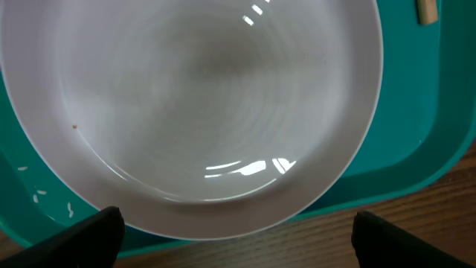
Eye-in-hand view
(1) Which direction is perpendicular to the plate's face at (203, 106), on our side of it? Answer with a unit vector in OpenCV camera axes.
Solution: (0.02, 0.35, -0.94)
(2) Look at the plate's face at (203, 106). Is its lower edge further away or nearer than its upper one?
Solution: further away
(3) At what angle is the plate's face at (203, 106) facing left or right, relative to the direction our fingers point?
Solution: right by 1°
